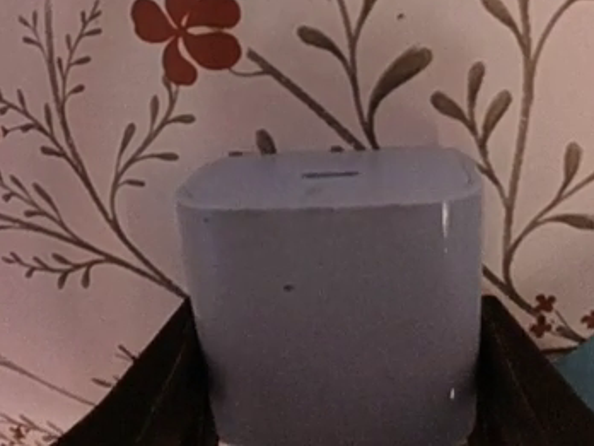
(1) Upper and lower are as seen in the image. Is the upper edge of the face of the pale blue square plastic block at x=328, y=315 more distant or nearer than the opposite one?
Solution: Nearer
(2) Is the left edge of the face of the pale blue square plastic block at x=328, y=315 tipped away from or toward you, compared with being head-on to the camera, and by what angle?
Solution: Away by 6 deg
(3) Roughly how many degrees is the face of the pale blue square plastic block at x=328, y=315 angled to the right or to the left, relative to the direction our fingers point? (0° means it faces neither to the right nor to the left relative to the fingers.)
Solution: Left by 4 deg
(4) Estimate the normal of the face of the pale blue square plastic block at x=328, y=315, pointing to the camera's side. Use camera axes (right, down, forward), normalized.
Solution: (-0.15, 0.37, -0.92)
